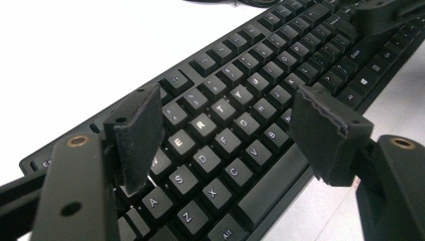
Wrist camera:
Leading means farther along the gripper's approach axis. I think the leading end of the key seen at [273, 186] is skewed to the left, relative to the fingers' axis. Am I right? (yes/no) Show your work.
Ends: upper [303, 151]; lower [242, 221]
Axis, lower to upper (right, down, forward): [0.71, -0.58, 0.39]
Fingers: [0.00, -0.30, 0.95]
Result: no
